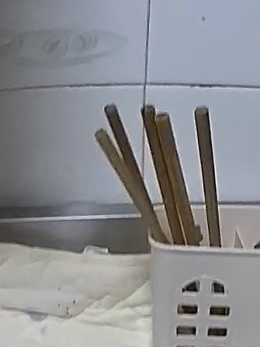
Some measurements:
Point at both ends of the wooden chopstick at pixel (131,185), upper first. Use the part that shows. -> (99,128) and (164,243)
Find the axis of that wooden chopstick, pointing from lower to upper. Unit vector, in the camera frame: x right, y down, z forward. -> x=-0.42, y=-0.74, z=-0.53
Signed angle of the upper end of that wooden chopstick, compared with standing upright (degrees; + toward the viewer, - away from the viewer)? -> 16
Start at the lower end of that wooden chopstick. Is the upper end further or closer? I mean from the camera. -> Closer.
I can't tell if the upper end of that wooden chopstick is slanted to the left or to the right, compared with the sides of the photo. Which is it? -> To the left.
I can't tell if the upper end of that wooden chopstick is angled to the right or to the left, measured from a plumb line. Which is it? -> To the left.
